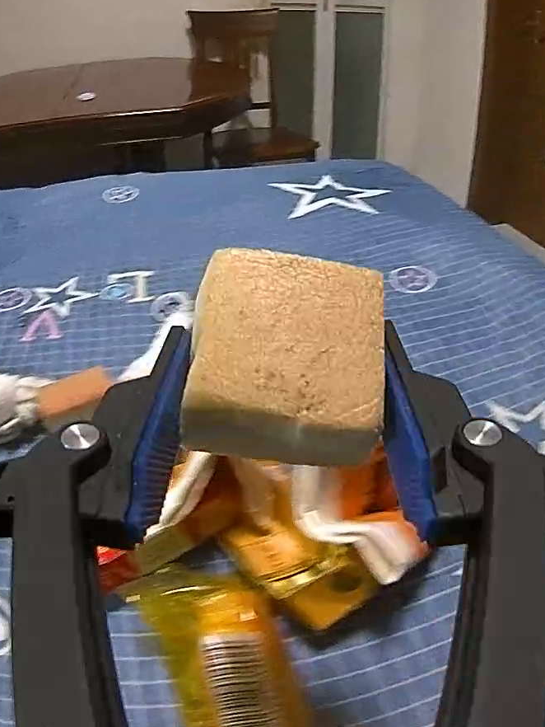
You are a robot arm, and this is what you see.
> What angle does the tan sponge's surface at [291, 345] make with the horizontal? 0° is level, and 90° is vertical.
31 degrees
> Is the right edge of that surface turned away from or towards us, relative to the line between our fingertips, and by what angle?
1 degree away
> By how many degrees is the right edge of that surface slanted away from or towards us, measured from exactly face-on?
3 degrees away
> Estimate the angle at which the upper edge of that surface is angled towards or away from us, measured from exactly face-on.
20 degrees away
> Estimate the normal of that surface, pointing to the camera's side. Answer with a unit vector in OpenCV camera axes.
[0.01, -0.30, -0.95]
